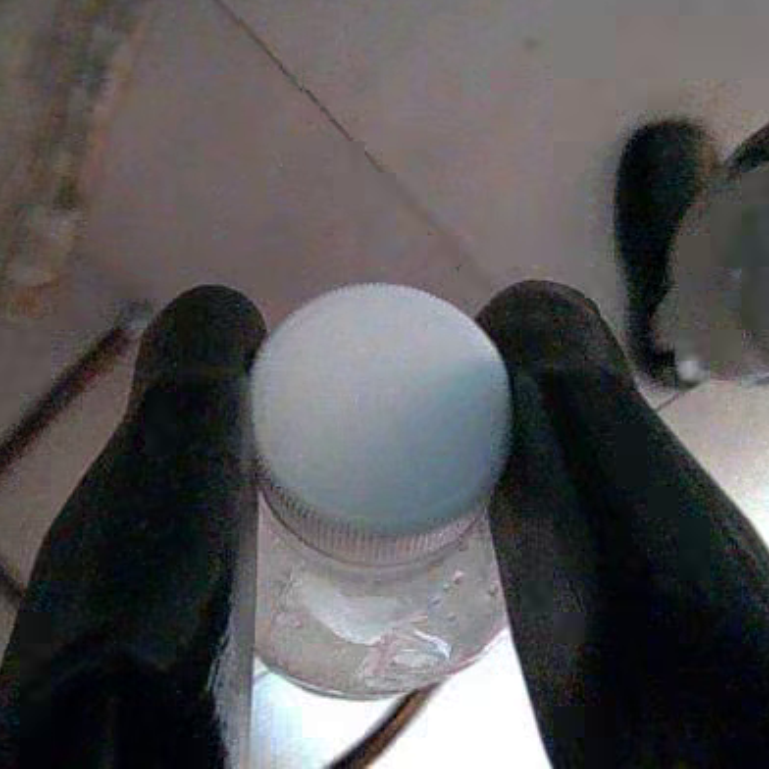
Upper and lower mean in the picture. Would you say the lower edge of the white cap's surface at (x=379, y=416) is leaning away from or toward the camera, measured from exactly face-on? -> toward
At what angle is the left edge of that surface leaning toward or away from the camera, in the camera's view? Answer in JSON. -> {"direction": "toward", "degrees": 3}
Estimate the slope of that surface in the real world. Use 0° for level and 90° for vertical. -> 46 degrees
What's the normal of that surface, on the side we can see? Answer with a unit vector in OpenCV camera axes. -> (0.06, -0.38, -0.92)
